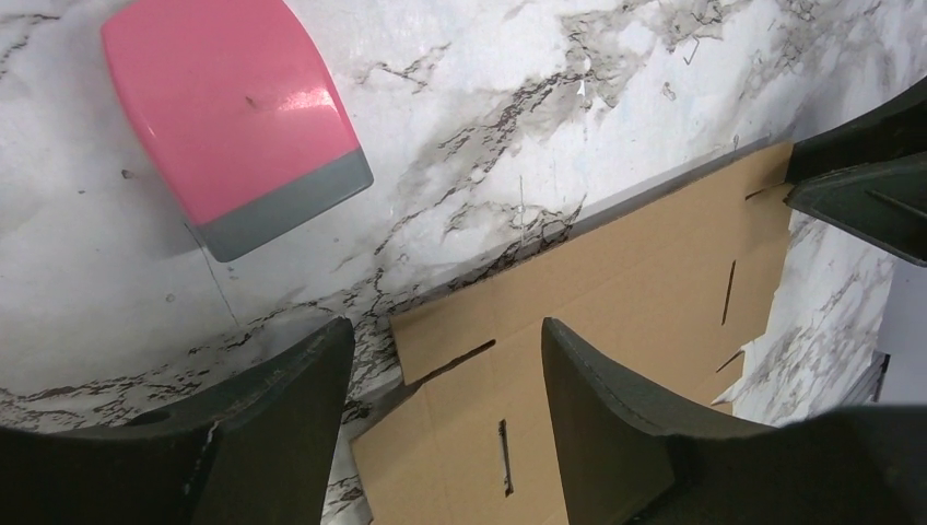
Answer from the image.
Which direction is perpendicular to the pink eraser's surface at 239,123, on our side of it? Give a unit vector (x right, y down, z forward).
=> (0.56, 0.23, -0.79)
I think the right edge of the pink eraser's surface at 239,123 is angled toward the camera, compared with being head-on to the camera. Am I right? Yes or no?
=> No.
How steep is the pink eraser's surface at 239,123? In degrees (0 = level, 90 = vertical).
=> 2 degrees.
